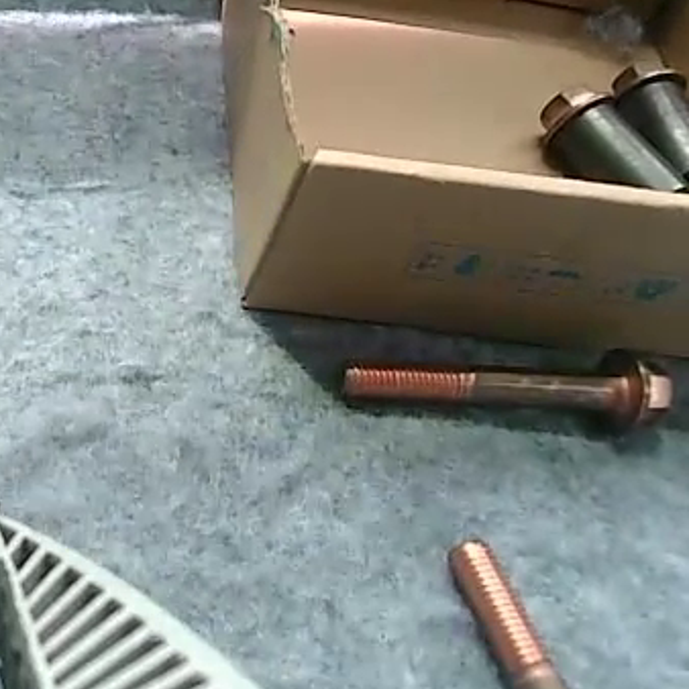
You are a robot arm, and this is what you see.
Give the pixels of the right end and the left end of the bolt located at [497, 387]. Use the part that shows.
[672, 395] and [344, 381]
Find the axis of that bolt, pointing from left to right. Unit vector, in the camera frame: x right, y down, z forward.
(0.95, 0.05, 0.31)
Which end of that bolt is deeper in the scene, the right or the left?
right
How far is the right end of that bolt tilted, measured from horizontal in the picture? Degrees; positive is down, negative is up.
2
